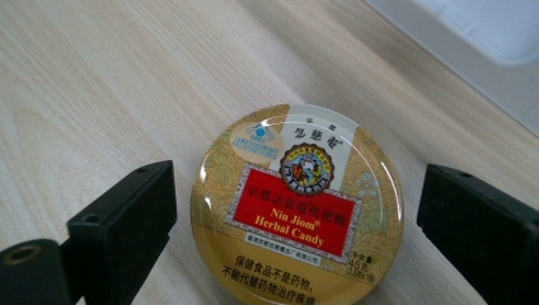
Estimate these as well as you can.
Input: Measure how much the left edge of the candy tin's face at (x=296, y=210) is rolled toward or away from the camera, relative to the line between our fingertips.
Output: 1 degree away
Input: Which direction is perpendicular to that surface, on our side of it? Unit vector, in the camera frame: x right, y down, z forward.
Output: x=-0.01, y=-0.26, z=-0.97
